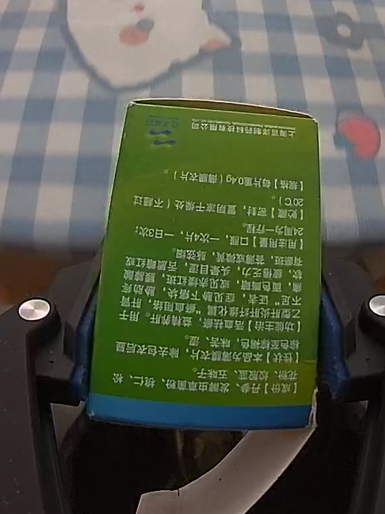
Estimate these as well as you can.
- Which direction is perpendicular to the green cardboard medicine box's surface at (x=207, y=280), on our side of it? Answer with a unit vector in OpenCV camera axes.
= [0.04, -0.16, -0.99]
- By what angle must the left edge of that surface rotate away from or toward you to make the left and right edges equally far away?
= Turn it 4° away from me
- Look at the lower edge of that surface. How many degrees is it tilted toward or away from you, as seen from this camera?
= 6° toward
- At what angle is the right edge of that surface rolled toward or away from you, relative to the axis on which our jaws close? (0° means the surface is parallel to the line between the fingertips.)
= 3° away
